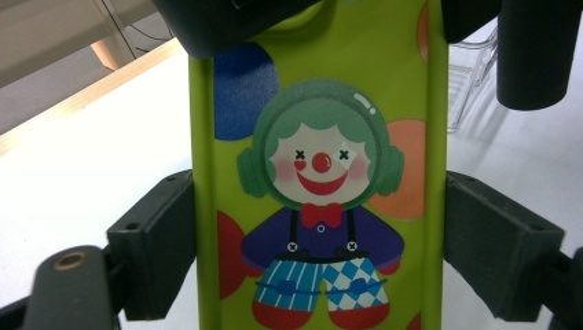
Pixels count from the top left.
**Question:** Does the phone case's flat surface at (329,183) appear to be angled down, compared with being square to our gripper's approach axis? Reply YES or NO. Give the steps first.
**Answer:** Normal (right, down, forward): [0.01, 0.10, -0.99]
Fingers: [0.00, -0.30, 0.95]
Result: NO

